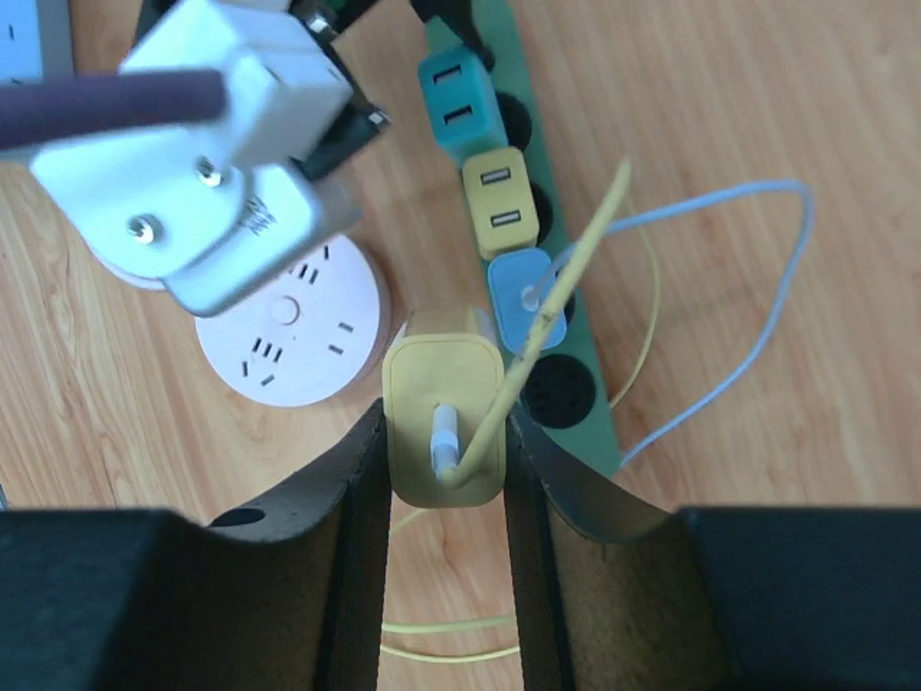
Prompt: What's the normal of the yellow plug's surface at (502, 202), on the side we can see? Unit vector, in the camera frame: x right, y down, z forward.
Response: [-0.10, 0.07, -0.99]

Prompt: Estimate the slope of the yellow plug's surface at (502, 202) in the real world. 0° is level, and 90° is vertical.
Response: 2°

